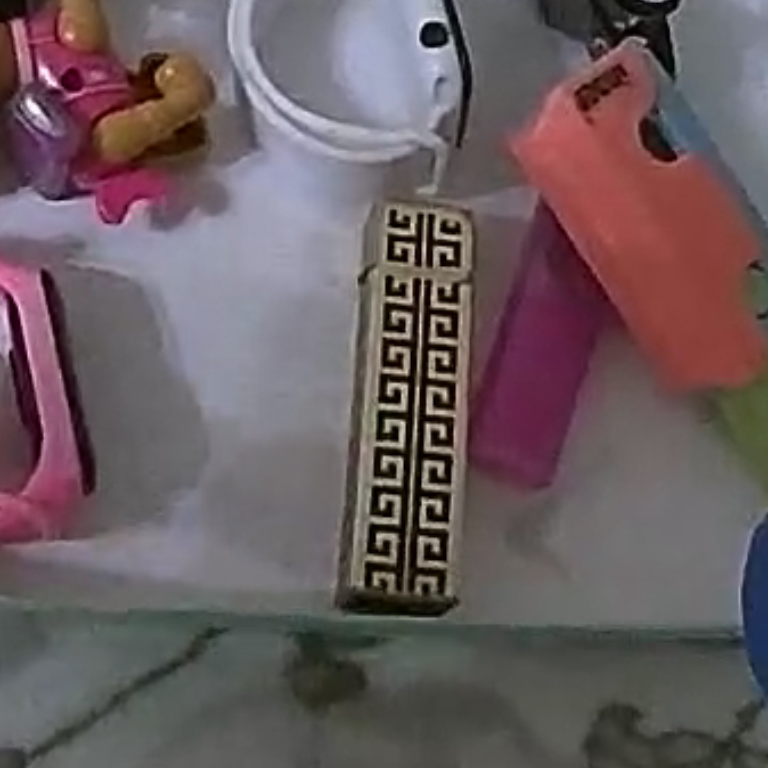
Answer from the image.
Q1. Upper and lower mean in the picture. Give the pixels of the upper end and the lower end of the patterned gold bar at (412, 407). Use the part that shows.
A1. (421, 198) and (398, 615)

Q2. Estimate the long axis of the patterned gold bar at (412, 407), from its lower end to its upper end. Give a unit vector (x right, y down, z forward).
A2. x=0.05, y=-0.93, z=0.36

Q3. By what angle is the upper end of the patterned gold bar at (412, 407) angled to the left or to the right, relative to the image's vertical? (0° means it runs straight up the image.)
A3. 3° to the right.

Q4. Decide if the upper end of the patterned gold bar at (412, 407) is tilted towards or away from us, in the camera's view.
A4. Away from us.

